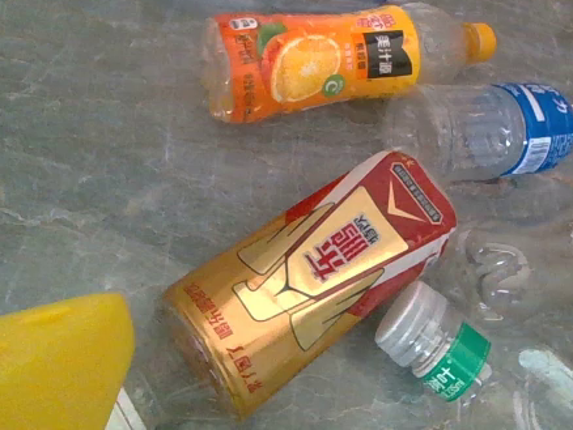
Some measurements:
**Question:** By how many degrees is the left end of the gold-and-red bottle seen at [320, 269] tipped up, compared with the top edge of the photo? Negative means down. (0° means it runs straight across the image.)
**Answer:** -38

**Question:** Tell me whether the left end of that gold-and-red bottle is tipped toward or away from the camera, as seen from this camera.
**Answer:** Toward the camera

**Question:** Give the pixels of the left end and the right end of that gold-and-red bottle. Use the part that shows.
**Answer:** [189, 371] and [435, 181]

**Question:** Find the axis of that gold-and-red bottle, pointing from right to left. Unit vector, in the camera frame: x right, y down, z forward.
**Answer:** x=-0.79, y=0.52, z=-0.34

